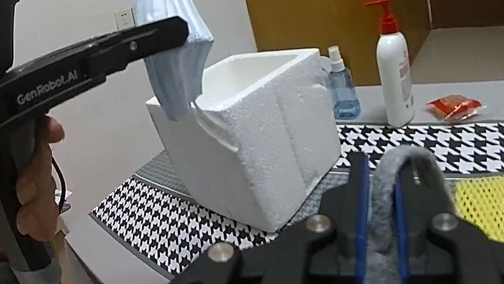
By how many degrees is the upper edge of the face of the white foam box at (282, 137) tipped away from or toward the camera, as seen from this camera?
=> toward the camera by 8 degrees
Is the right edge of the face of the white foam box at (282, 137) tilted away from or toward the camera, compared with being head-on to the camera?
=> away from the camera
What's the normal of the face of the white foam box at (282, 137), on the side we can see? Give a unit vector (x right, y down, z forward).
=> x=0.70, y=0.10, z=-0.70
